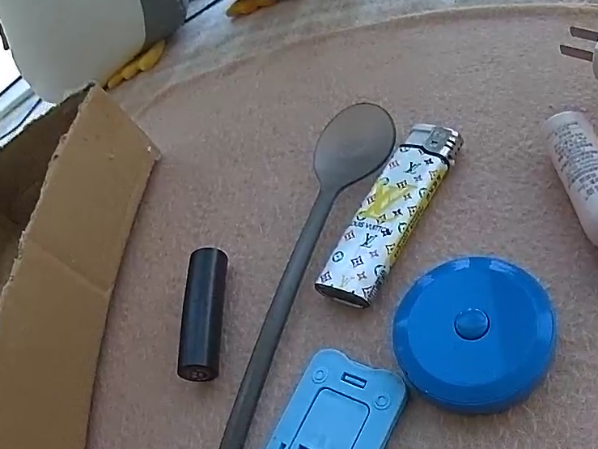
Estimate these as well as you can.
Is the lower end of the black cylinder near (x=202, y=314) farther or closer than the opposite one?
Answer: closer
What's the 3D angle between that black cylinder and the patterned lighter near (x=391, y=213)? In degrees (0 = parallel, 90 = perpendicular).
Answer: 30°
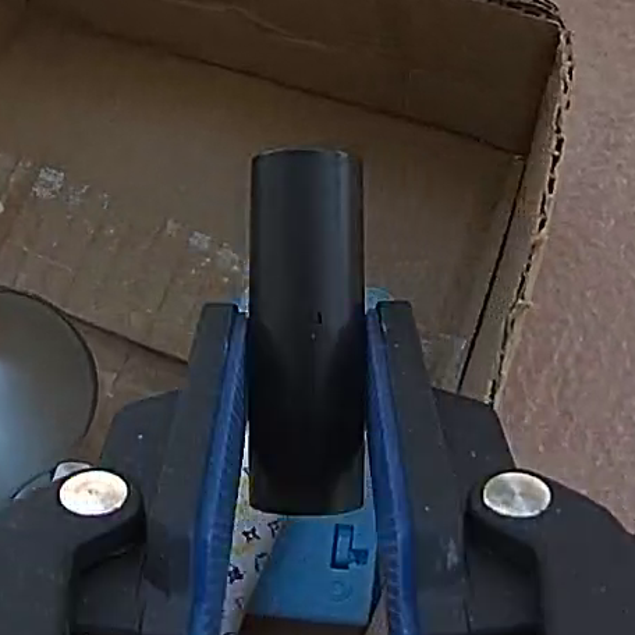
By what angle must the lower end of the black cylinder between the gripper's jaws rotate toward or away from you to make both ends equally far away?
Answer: turn it toward me by 2°
